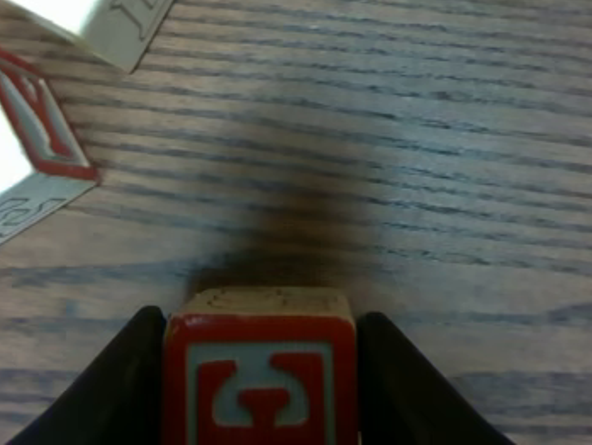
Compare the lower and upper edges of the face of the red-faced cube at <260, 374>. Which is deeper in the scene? the lower edge
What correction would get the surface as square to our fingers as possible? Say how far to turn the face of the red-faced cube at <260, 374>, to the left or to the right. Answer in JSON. {"turn": "none", "degrees": 0}
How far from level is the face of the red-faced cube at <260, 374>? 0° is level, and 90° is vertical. 8°
